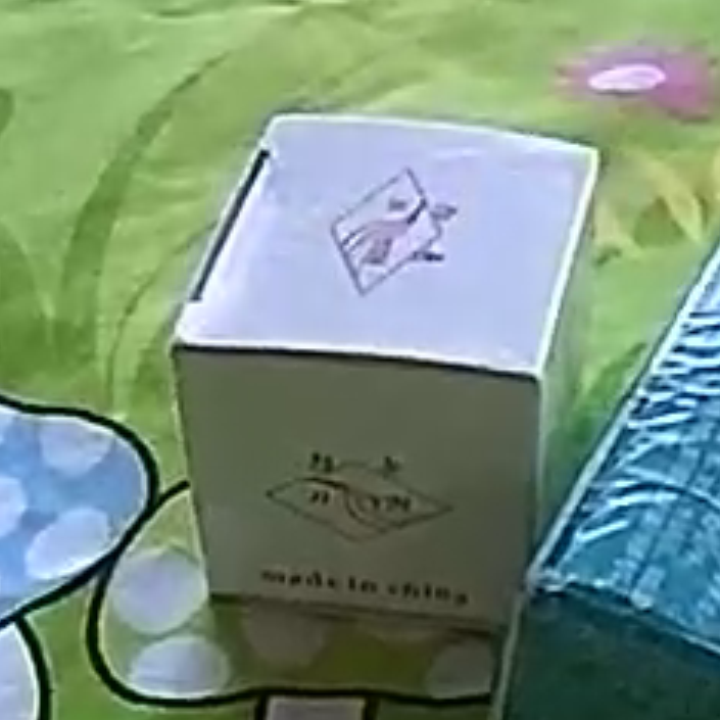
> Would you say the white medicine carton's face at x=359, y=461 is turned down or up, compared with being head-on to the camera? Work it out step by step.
Normal (right, down, forward): [-0.23, 0.64, -0.73]
Result: down
